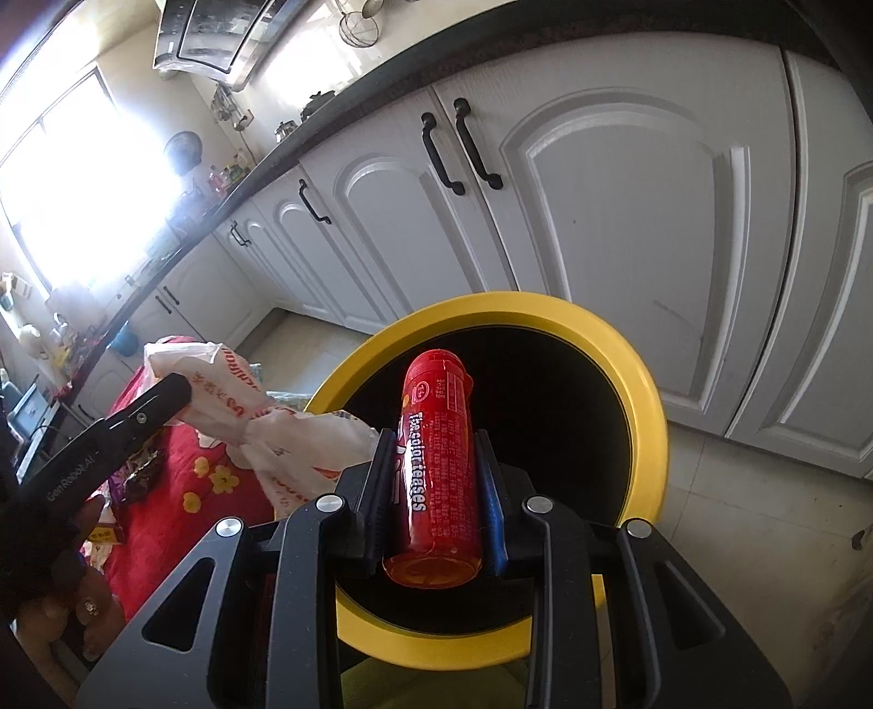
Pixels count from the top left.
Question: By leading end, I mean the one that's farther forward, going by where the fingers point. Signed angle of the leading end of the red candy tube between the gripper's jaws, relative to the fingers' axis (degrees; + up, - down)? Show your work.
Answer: Ends: upper (434, 349); lower (435, 588)
Axis, lower to upper (right, down, forward): (-0.01, -0.60, 0.80)
Fingers: (-0.01, -0.24, 0.97)
Result: 23

